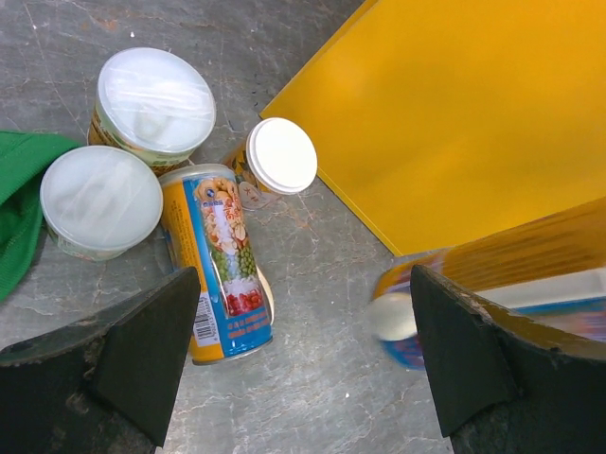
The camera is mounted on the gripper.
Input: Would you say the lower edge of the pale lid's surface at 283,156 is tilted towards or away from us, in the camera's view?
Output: towards
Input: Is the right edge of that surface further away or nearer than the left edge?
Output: further away
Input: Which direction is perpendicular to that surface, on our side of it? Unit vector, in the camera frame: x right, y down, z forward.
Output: (0.55, -0.20, -0.81)
